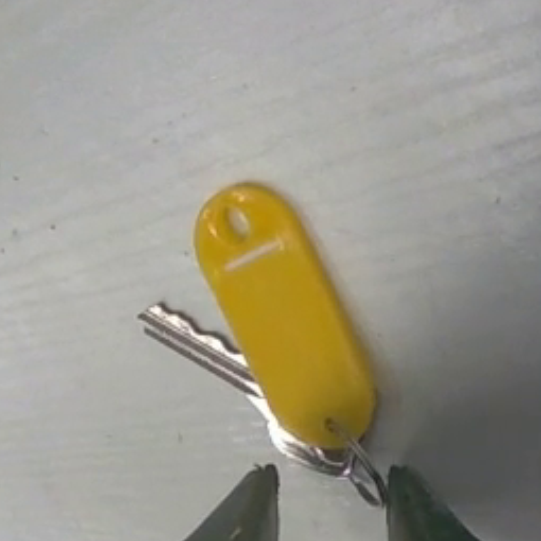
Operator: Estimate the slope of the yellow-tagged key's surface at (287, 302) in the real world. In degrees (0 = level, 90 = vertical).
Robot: 8°
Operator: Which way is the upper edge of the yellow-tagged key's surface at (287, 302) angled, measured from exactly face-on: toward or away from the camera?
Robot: toward the camera
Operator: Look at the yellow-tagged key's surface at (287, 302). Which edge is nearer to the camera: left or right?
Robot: the right edge
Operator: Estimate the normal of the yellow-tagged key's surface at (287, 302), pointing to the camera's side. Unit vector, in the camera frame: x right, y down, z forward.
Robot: x=-0.45, y=0.30, z=-0.84
